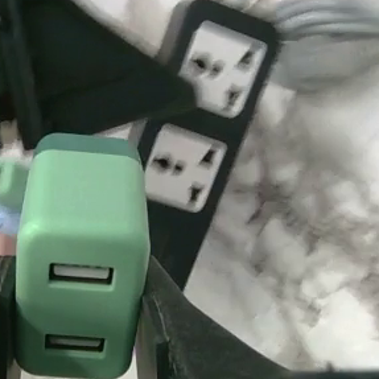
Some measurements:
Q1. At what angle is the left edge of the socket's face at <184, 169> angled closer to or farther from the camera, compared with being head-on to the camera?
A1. 16° closer to the camera

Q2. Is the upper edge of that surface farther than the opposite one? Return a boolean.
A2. False

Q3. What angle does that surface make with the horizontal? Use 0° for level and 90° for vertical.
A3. 51°

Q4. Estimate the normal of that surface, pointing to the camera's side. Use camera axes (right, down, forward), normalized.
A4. x=0.28, y=0.25, z=-0.93

